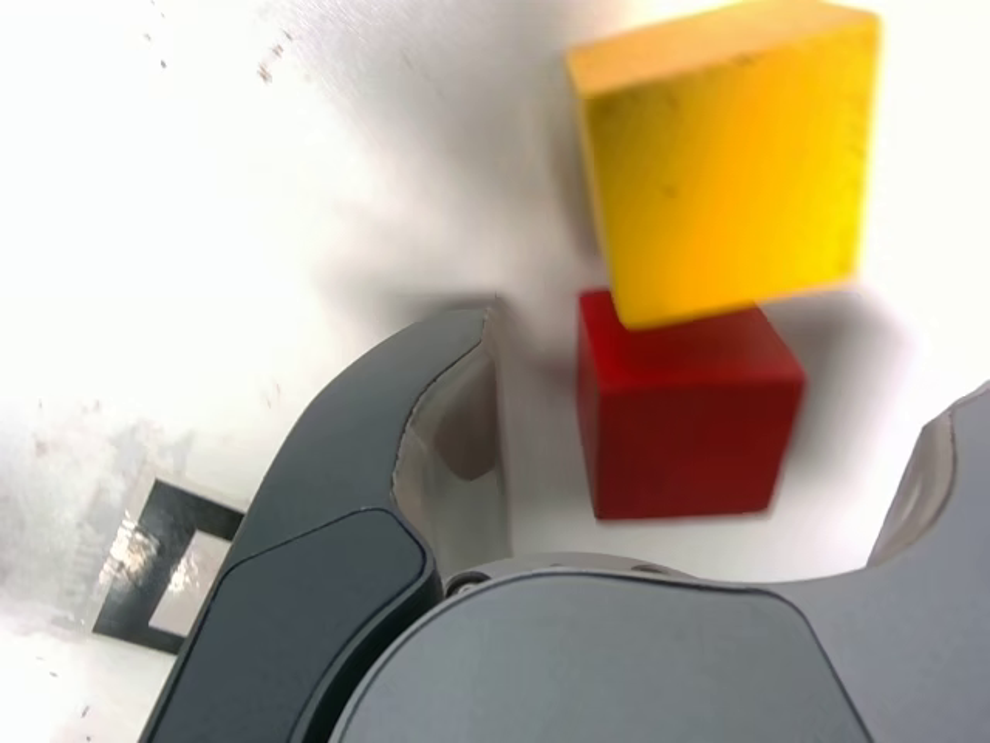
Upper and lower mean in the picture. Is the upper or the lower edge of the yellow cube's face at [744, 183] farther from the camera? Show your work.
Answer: Normal (right, down, forward): x=-0.02, y=0.57, z=-0.82
Result: Lower.
